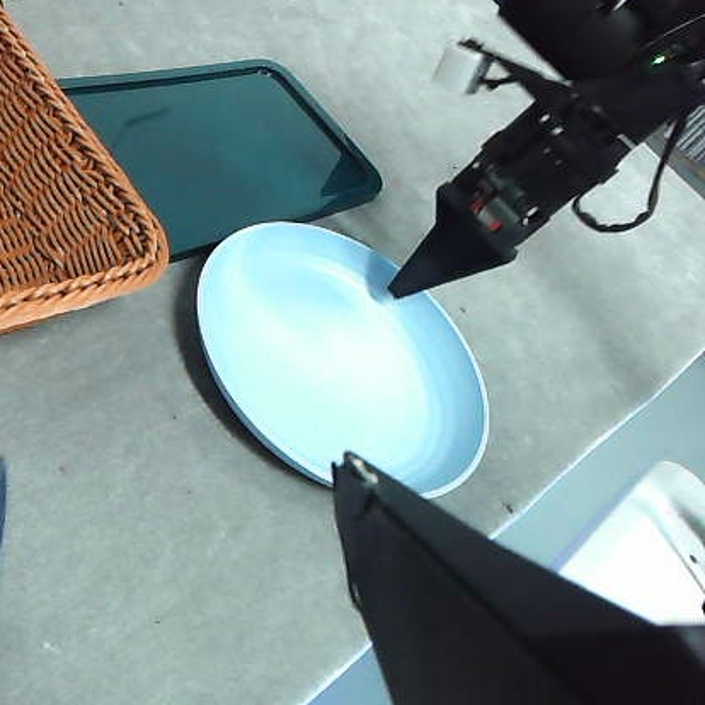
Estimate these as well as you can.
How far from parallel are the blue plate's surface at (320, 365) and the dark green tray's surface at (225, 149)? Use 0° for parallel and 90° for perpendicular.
1°.
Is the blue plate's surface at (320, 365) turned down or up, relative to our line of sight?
Up.
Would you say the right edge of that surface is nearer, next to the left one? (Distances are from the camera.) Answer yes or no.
No.
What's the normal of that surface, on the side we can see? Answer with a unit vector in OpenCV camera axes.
[0.54, -0.54, -0.65]
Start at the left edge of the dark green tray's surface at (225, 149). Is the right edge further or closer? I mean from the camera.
Further.
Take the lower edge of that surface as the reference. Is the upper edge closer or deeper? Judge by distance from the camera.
Deeper.
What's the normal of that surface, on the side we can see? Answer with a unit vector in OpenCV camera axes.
[0.54, -0.55, -0.64]
